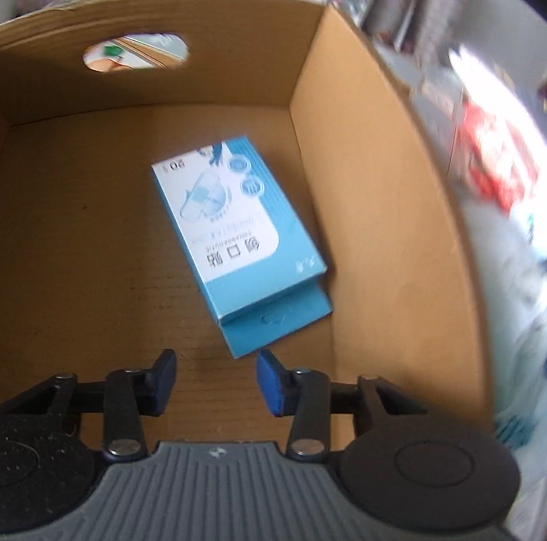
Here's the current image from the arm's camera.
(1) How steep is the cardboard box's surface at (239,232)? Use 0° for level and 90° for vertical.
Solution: 4°.
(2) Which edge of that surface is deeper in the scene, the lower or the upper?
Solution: The upper edge.
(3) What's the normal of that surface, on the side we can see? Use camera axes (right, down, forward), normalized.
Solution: x=0.18, y=-0.28, z=-0.94
